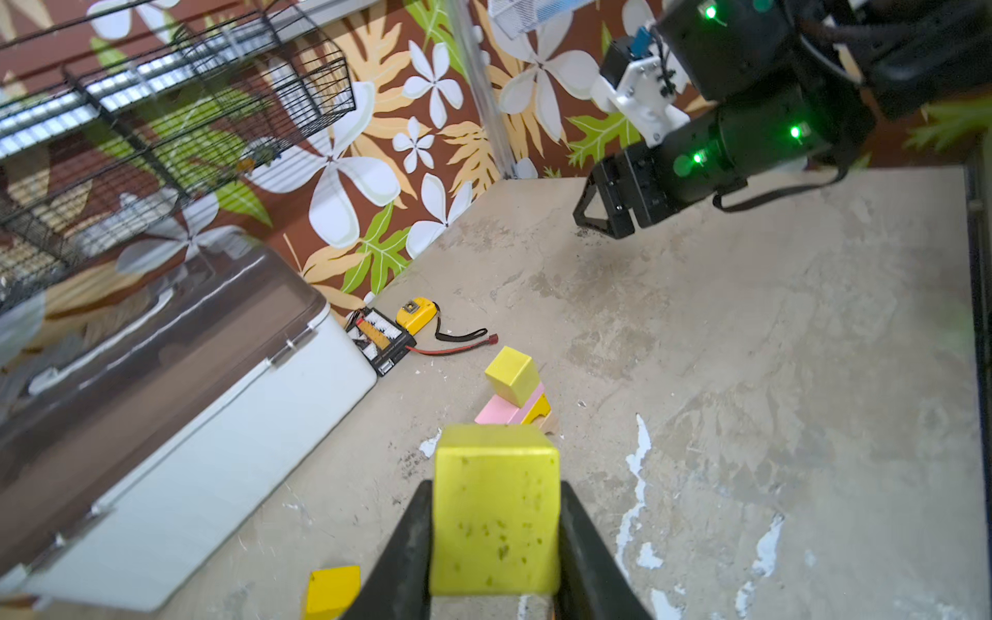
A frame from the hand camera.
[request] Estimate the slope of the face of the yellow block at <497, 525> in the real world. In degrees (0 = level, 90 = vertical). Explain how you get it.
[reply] Normal (right, down, forward): (0.00, -0.11, -0.99)
Up: (-0.34, -0.71, -0.62)
Result: 46°
